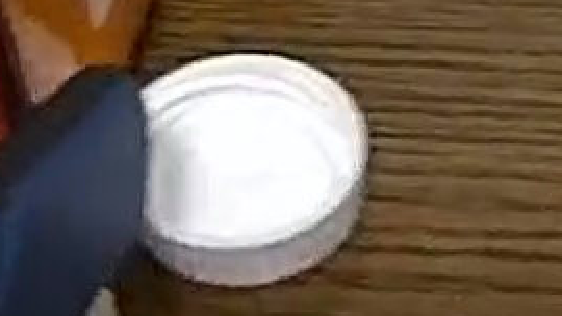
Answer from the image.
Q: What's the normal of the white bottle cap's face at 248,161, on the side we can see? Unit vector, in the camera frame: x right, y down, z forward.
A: (-0.11, -0.60, -0.79)
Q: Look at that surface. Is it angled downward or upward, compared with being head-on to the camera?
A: Up.
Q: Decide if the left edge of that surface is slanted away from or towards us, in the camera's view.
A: Away.
